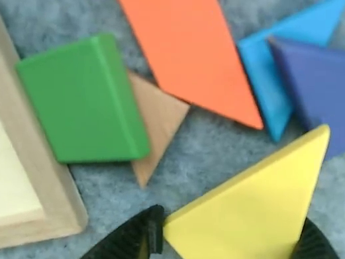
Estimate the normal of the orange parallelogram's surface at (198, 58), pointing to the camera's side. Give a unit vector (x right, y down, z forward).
(-0.10, 0.29, -0.95)
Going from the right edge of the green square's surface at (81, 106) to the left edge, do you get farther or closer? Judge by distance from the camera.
farther
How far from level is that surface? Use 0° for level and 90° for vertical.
21°
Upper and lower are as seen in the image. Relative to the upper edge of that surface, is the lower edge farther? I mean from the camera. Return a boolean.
true
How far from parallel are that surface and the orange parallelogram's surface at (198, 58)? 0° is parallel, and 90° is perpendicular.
20°
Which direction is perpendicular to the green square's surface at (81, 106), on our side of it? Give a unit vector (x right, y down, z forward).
(-0.42, 0.37, -0.83)
